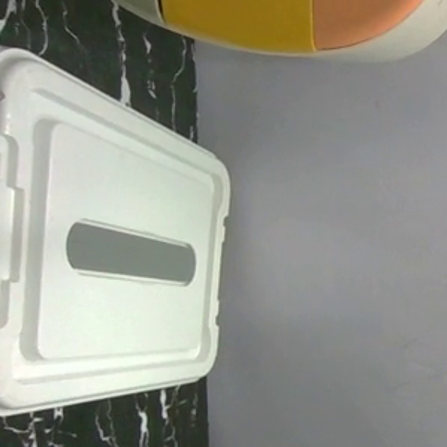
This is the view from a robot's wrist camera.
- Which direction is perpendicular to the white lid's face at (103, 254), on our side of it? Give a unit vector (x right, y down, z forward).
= [0.91, 0.09, -0.40]
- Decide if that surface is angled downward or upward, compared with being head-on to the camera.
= Downward
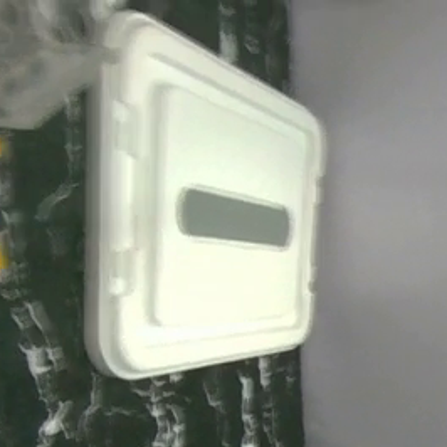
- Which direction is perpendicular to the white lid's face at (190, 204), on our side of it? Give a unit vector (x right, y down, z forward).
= [0.87, 0.08, -0.50]
